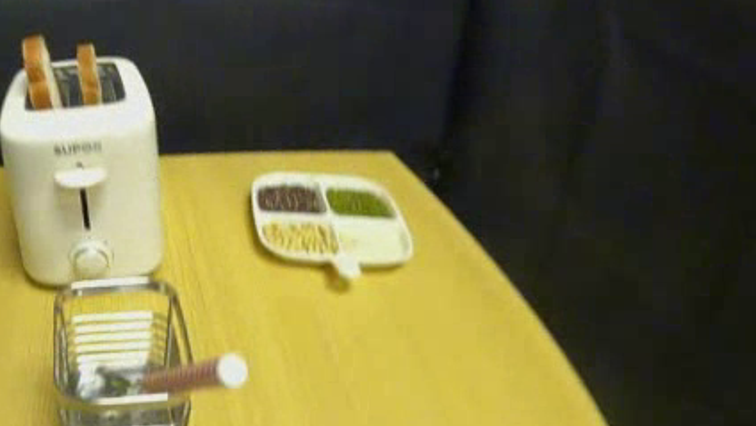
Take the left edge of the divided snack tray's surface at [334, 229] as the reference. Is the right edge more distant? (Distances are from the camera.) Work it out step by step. Normal (right, down, forward): x=0.21, y=-0.82, z=-0.54
Result: yes
